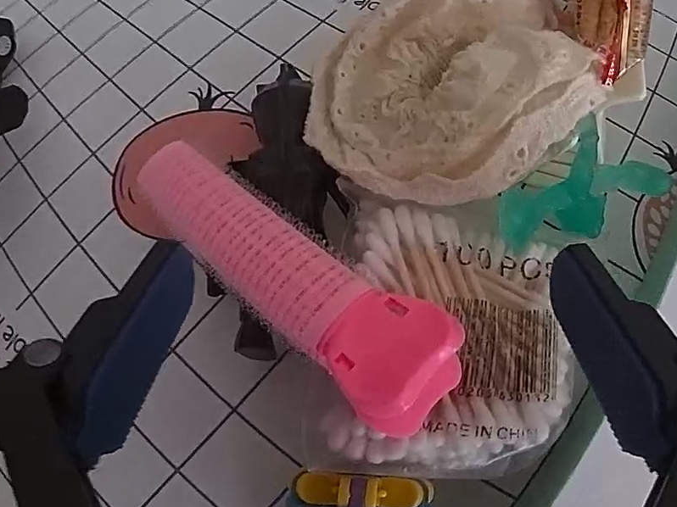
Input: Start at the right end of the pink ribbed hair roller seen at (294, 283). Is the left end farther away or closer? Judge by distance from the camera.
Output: farther away
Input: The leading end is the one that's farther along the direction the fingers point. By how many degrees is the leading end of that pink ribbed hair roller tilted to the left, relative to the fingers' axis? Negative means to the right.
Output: 49
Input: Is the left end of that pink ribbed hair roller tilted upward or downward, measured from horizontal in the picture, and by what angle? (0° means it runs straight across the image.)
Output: upward by 38 degrees
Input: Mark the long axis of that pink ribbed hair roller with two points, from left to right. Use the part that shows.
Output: (149, 158) and (449, 395)
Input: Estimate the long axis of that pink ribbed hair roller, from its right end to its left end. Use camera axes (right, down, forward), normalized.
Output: [-0.72, -0.50, 0.49]
